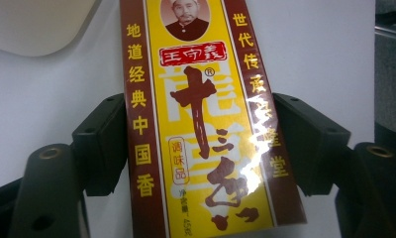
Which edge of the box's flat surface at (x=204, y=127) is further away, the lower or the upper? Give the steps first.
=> Normal (right, down, forward): (0.05, -0.31, -0.95)
Result: Upper
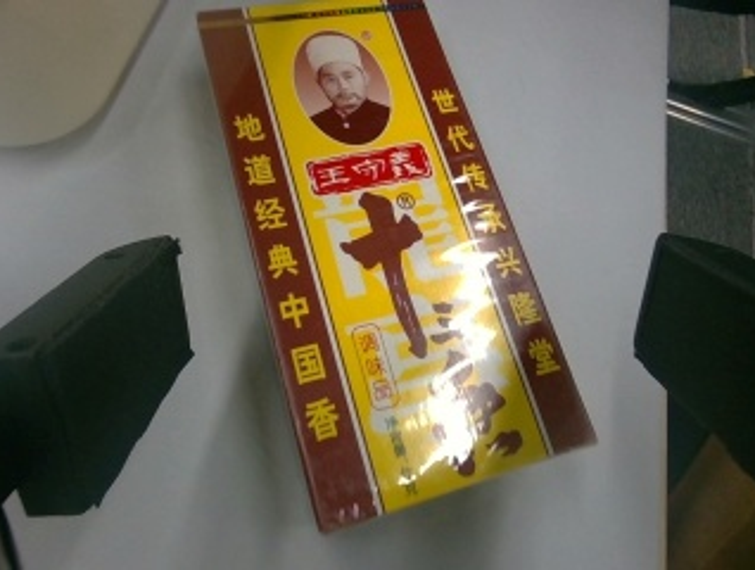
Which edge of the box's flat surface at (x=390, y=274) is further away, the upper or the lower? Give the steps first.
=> Normal (right, down, forward): (0.16, -0.33, -0.93)
Result: Upper
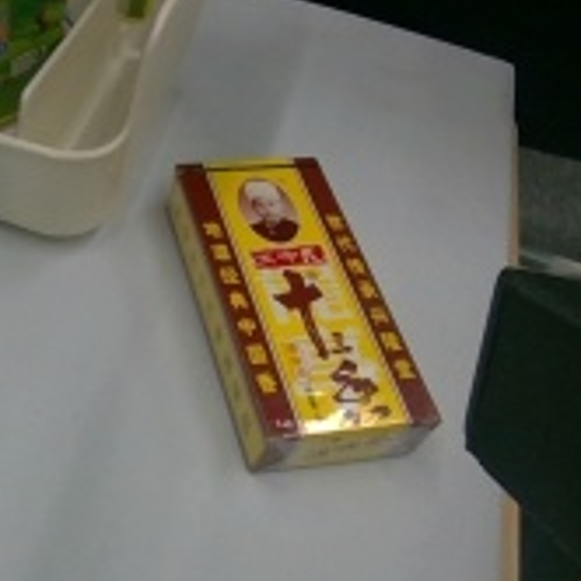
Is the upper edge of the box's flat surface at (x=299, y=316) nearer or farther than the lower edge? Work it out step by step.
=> Normal (right, down, forward): (0.29, -0.62, -0.73)
Result: Farther
